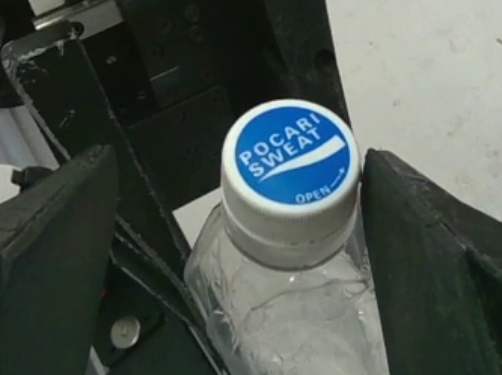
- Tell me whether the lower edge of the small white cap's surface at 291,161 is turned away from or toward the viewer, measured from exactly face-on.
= toward the viewer
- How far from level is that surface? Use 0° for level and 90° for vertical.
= 22°
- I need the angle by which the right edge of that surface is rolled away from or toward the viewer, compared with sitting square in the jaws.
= toward the viewer by 2°
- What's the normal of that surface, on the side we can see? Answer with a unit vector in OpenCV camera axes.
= [-0.03, -0.45, -0.89]
